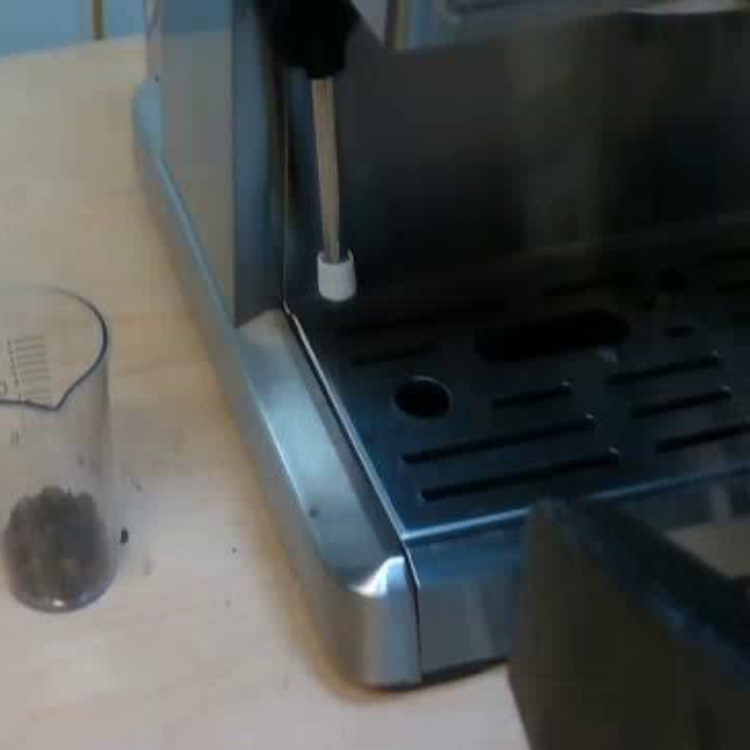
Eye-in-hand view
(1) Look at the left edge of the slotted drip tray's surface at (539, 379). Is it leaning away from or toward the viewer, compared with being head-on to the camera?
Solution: toward the viewer
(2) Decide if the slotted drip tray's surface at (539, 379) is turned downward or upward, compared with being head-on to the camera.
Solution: upward
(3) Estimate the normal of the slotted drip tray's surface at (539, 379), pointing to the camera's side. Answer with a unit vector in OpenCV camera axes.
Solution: x=0.08, y=-0.71, z=-0.70
